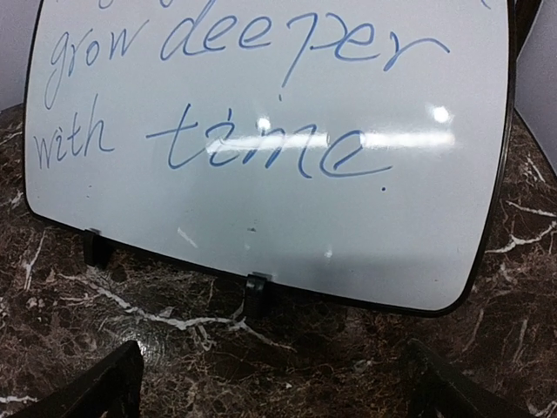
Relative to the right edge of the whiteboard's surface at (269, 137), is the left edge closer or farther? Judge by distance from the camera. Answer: Farther.
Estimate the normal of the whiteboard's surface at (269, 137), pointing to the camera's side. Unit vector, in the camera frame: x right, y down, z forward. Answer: (-0.21, 0.21, -0.95)
